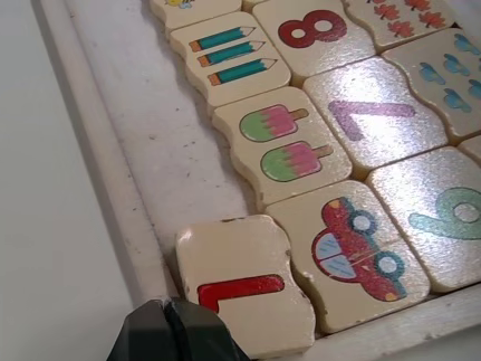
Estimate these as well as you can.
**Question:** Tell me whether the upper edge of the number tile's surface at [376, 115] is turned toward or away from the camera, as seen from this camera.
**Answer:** away from the camera

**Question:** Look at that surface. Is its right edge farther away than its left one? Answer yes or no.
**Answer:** yes

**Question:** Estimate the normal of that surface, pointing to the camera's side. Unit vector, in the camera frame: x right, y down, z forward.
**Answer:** (0.14, -0.57, -0.81)

